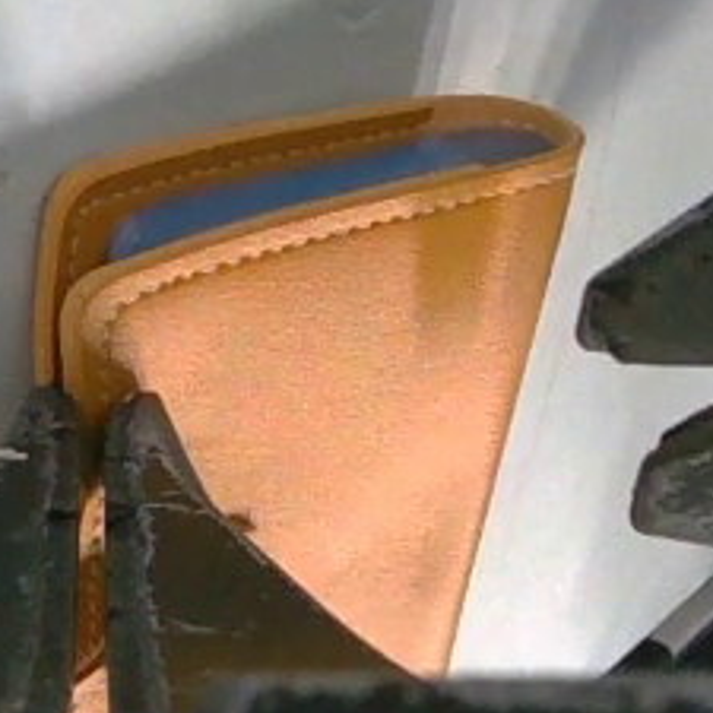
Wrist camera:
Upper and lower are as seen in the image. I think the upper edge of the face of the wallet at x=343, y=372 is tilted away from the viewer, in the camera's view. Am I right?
No.

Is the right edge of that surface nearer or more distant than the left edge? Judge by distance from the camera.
More distant.

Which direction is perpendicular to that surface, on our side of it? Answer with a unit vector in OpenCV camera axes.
[0.66, 0.51, -0.56]

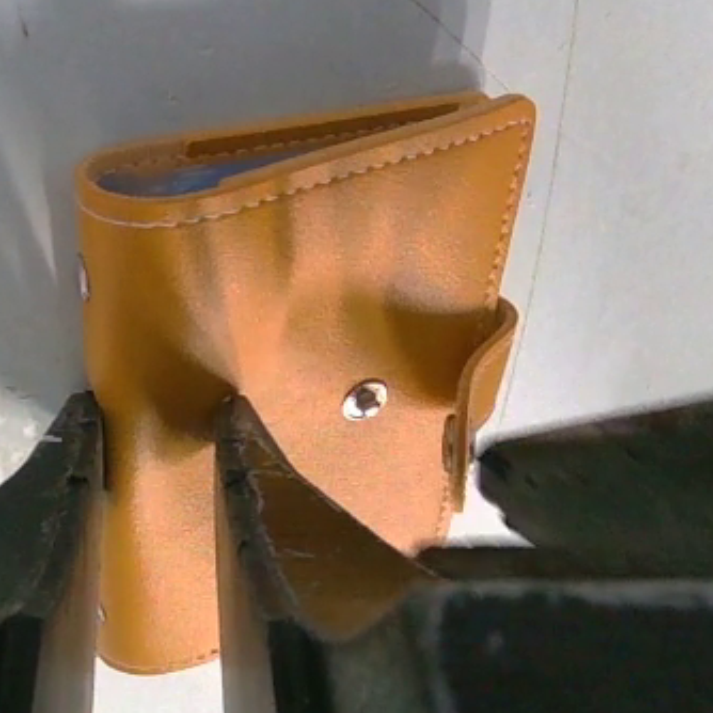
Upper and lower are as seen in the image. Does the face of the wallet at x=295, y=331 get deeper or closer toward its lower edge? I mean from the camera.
Deeper.

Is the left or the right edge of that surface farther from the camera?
Right.

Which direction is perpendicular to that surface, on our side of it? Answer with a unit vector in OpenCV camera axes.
[0.57, 0.57, -0.59]

